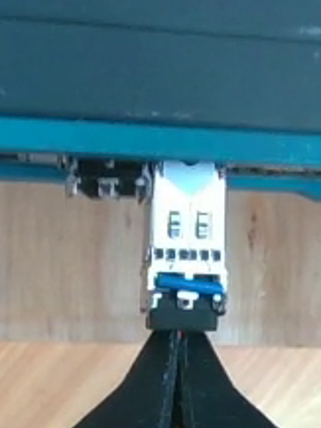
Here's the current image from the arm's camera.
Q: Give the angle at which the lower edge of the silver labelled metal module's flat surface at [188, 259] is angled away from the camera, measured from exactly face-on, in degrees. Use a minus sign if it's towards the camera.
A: 0
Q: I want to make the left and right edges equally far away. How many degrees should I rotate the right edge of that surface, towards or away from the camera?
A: Turn it 10 deg towards the camera
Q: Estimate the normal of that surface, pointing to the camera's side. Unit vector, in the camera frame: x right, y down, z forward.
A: x=0.15, y=-0.06, z=-0.99
